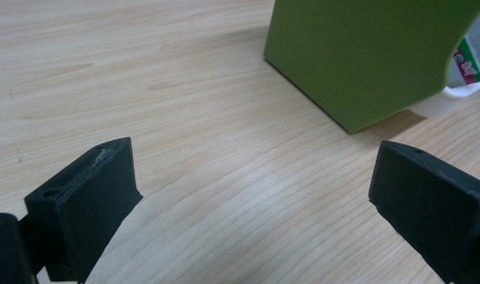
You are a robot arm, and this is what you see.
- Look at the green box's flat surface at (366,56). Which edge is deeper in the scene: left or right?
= Left.
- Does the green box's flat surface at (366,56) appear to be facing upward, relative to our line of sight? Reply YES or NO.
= NO
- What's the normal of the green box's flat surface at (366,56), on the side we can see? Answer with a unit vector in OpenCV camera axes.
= x=-0.81, y=0.35, z=-0.48
